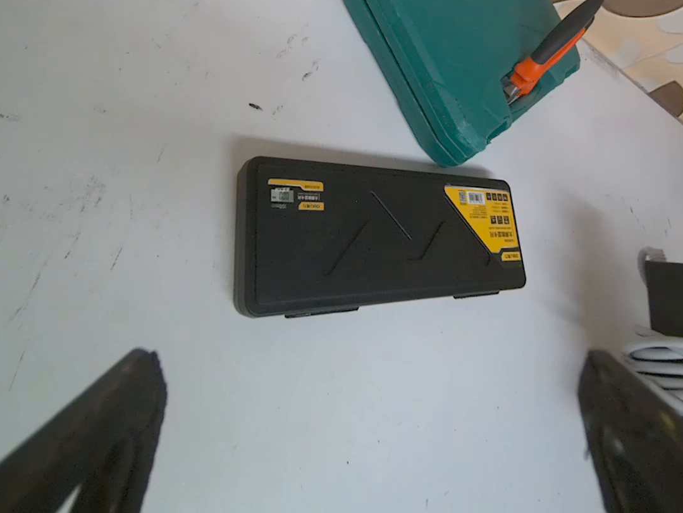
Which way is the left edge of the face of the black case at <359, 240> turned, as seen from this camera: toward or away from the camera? Toward.
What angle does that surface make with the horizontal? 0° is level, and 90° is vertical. 1 degree.
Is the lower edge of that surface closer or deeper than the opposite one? Closer.
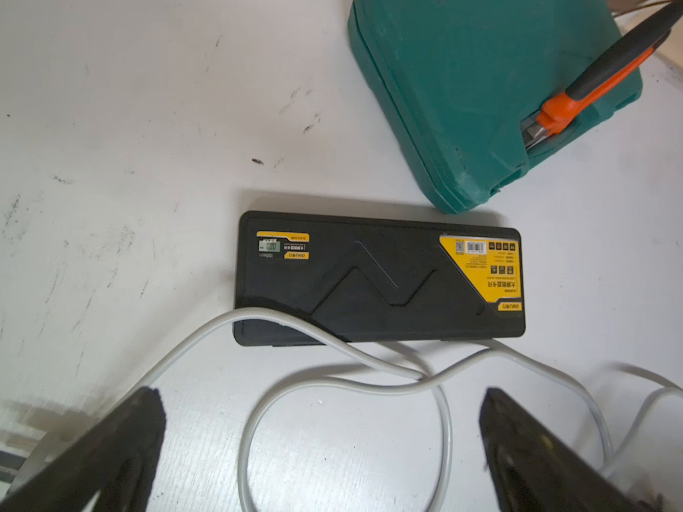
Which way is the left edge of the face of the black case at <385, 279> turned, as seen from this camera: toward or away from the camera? Toward.
